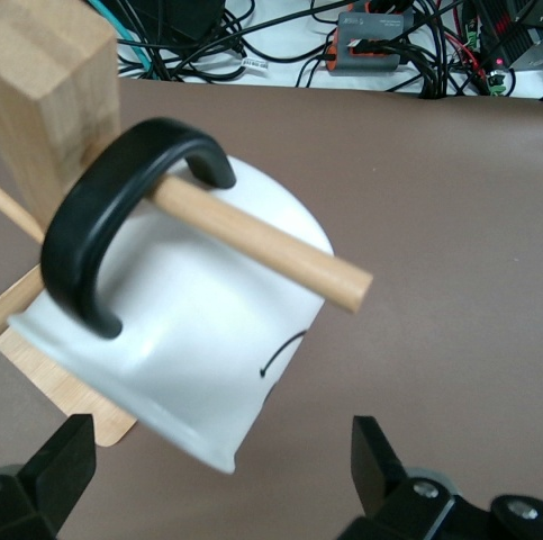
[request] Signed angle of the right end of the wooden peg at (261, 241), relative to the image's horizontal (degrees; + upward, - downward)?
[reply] -28
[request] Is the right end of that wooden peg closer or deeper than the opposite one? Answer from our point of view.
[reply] closer
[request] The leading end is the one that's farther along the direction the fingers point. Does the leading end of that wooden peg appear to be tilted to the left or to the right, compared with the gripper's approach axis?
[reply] to the left
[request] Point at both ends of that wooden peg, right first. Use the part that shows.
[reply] (365, 296) and (157, 185)
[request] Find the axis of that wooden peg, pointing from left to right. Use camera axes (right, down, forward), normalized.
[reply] (0.86, 0.47, -0.22)
